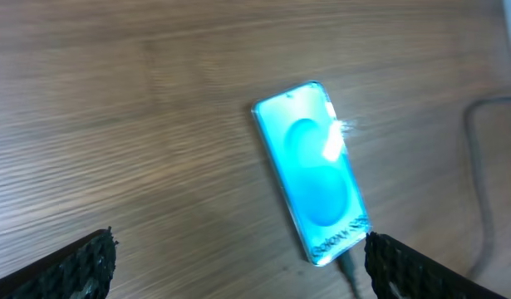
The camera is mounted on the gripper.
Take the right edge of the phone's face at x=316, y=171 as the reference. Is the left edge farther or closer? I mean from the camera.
closer

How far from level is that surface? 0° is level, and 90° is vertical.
2°

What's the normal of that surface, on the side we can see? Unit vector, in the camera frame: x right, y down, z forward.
(0.42, -0.06, -0.91)

